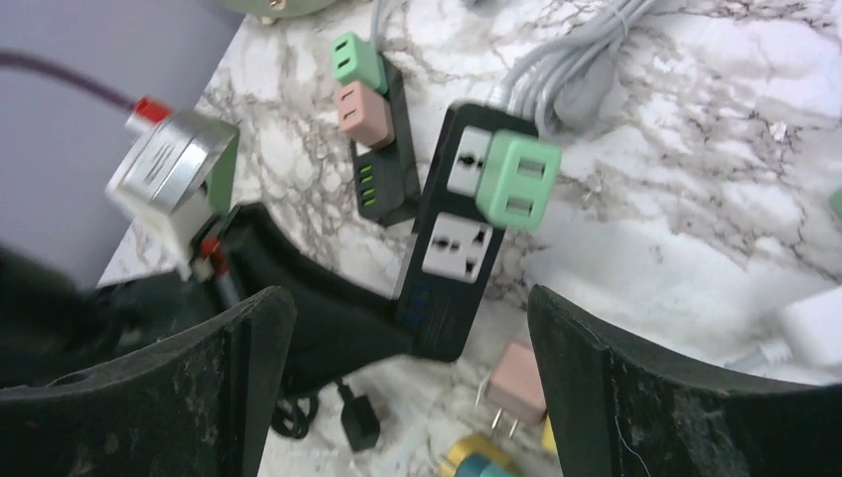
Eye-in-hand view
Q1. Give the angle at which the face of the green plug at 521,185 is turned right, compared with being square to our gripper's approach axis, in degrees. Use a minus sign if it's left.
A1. 2

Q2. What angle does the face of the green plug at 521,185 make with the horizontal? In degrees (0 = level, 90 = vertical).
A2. 37 degrees

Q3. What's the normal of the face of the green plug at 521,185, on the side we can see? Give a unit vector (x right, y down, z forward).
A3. [0.02, 0.18, -0.98]

